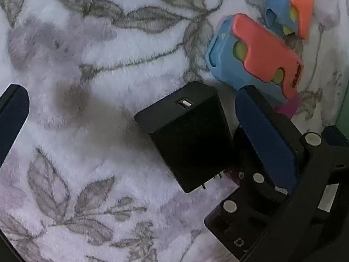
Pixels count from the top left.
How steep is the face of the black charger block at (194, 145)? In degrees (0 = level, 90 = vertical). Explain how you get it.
Normal (right, down, forward): (0.35, 0.39, -0.85)
Up: (0.34, 0.31, -0.89)
Result: 5 degrees.
